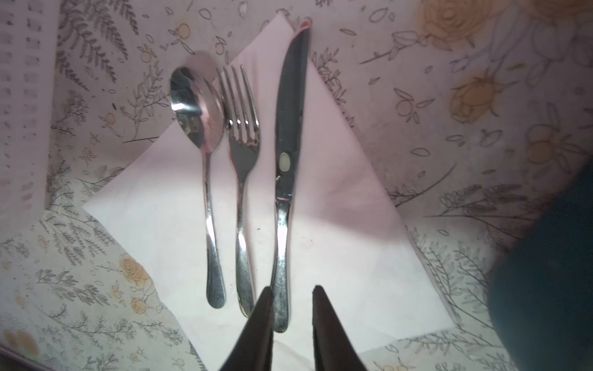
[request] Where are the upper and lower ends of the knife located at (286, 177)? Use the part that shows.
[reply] (296, 19) and (275, 332)
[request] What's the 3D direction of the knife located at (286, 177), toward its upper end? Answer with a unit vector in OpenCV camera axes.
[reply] x=0.08, y=-0.96, z=-0.28
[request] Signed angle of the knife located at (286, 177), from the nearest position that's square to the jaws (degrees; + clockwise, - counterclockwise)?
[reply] 5
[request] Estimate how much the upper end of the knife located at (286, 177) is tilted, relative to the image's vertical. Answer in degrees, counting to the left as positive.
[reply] -4
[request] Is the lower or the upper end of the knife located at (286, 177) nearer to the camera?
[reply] The upper end
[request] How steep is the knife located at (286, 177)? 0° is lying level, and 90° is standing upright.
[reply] 0 degrees
